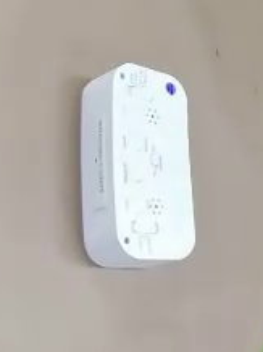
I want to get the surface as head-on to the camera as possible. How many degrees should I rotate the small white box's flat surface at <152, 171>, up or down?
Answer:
turn it 16° down
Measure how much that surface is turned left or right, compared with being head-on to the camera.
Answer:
38° right
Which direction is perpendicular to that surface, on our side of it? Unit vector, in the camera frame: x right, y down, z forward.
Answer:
x=0.58, y=-0.21, z=-0.79
